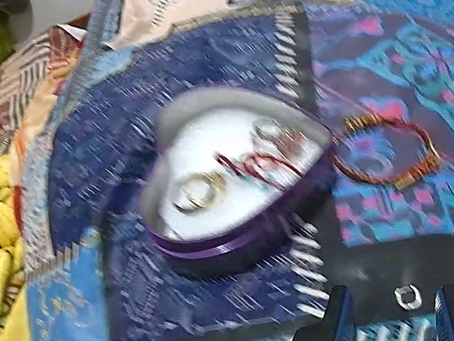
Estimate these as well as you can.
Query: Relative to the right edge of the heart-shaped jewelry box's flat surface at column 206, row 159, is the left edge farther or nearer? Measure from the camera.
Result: Farther
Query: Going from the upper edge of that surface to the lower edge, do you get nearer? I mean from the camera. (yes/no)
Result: Yes
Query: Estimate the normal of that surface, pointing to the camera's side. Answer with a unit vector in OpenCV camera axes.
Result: (-0.25, -0.62, -0.74)
